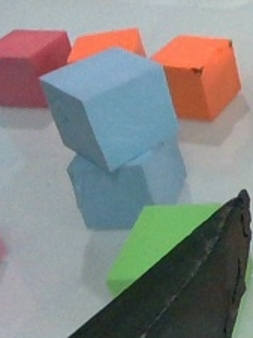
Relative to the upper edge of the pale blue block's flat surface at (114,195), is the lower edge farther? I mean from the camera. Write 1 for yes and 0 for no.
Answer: 1
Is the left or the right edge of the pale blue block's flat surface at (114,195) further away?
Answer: Left
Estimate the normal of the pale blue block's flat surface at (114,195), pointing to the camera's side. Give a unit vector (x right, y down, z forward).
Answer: (-0.30, 0.62, -0.73)
